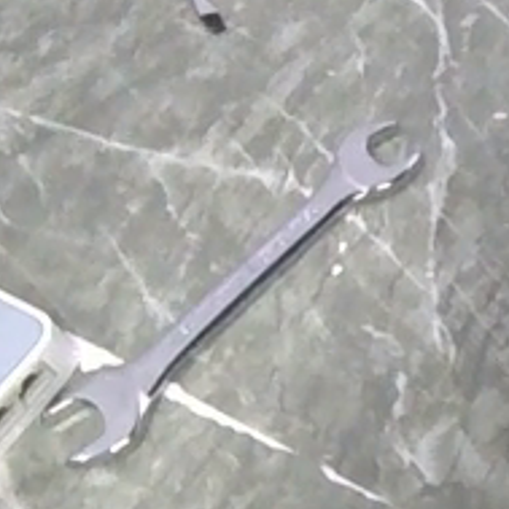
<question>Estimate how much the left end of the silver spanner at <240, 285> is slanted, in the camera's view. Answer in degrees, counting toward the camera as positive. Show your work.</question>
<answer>Ends: left <59, 453>; right <404, 132>
Axis, right to left (right, down, forward): x=-0.69, y=0.69, z=-0.20
Result: 10</answer>
